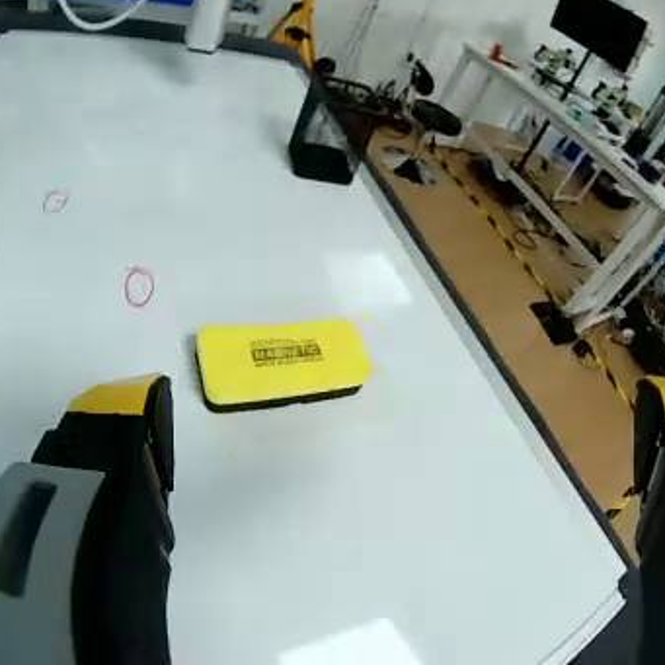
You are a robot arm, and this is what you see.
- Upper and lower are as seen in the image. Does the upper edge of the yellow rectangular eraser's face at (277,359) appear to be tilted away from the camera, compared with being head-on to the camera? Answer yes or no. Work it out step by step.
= Normal (right, down, forward): (0.28, -0.55, -0.78)
Result: yes
